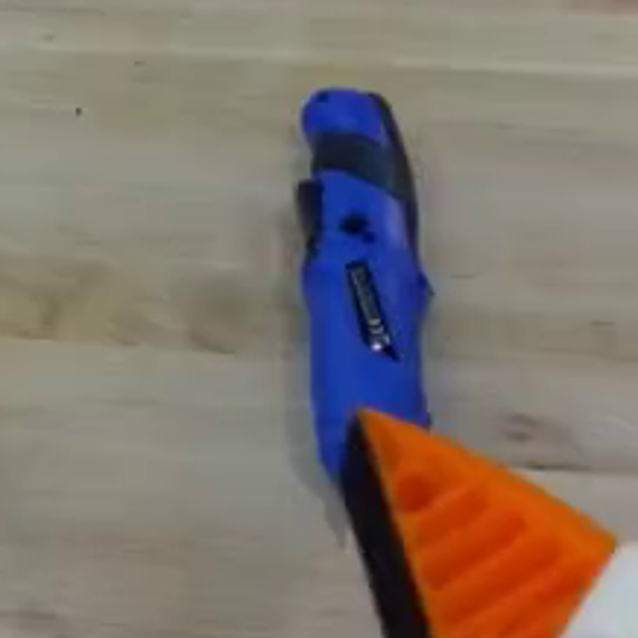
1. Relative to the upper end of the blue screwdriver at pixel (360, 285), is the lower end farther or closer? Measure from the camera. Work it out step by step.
Ends: lower (371, 480); upper (349, 86)
Axis, upper to lower (right, down, forward): [0.03, 0.84, -0.54]
Result: closer
